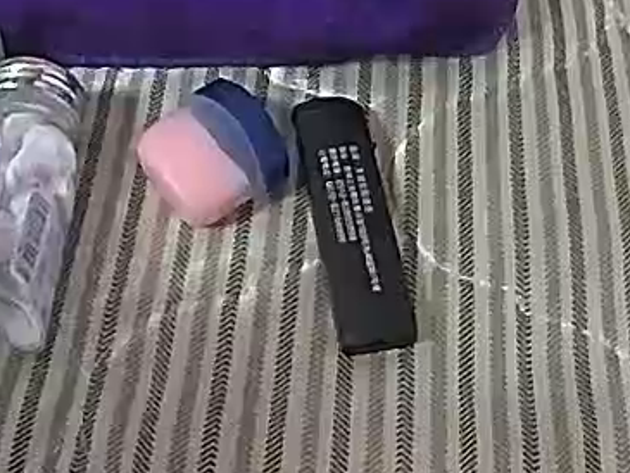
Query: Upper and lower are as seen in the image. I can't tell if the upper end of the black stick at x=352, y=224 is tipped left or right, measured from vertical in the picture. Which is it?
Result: left
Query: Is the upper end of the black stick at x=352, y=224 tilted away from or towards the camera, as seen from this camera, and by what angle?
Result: away by 27°
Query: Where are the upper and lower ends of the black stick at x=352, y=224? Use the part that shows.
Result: x=319, y=97 and x=384, y=351
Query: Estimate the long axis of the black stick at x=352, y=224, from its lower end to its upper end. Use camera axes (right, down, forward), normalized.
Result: [-0.20, -0.87, 0.45]
